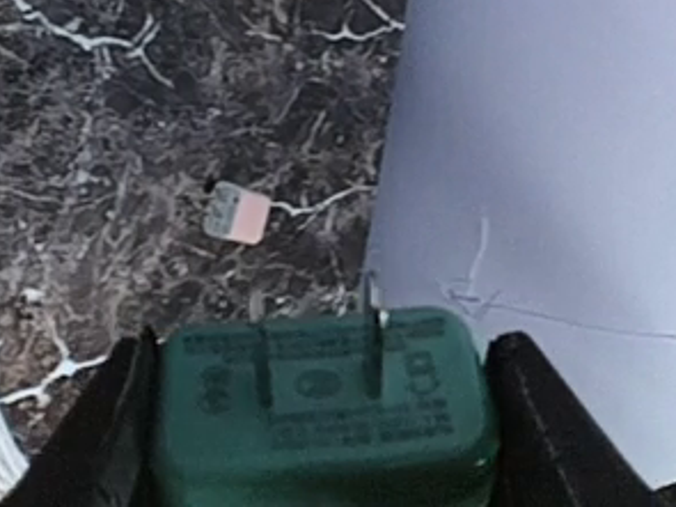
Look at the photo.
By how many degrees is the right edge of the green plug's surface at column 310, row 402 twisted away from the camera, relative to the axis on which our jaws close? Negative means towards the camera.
-2
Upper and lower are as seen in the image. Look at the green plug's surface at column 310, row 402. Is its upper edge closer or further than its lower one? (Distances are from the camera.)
further
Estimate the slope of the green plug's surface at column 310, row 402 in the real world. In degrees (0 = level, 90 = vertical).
76 deg
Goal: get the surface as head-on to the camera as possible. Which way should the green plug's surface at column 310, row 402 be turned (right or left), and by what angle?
turn it 4 deg right
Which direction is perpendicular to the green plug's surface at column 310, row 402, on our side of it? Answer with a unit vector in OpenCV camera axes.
(-0.04, -0.48, -0.88)
